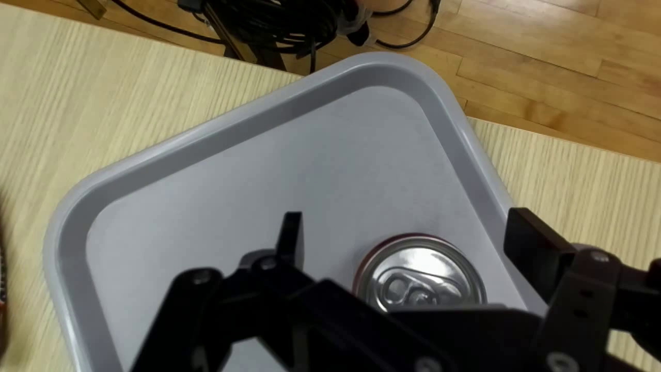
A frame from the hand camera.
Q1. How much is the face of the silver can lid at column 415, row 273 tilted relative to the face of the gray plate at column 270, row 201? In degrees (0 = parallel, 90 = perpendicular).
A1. 5 degrees

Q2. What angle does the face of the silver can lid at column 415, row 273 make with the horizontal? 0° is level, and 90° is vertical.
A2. 6 degrees

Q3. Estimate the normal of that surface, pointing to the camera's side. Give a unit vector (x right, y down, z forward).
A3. x=-0.10, y=-0.23, z=-0.97

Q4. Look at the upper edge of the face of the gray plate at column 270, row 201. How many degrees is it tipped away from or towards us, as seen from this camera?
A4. away by 8 degrees

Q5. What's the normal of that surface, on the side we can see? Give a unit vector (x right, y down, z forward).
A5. x=-0.03, y=-0.17, z=-0.99

